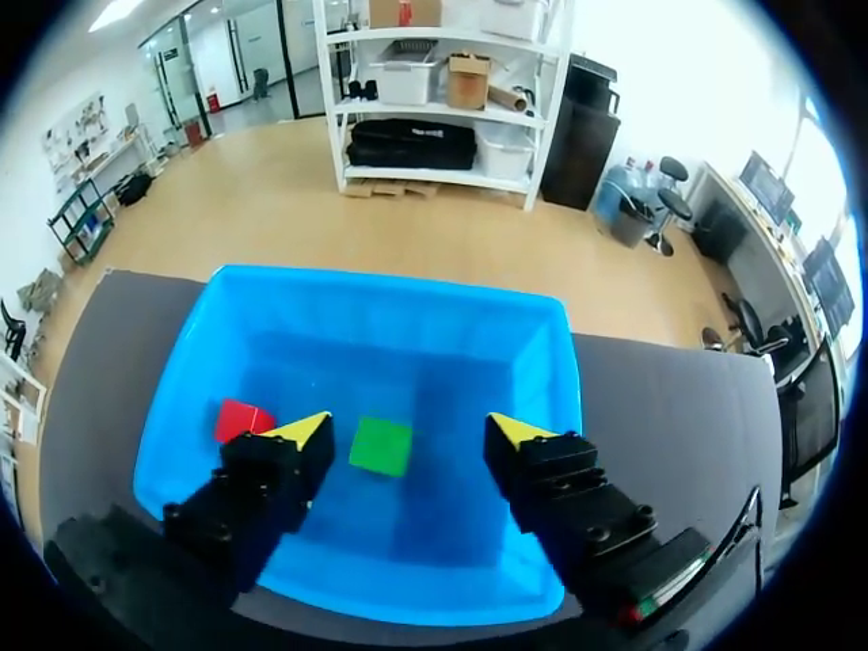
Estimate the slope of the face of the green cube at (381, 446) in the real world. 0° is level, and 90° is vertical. 1 degree
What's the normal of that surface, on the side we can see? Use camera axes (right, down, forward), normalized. [0.09, -0.51, -0.85]
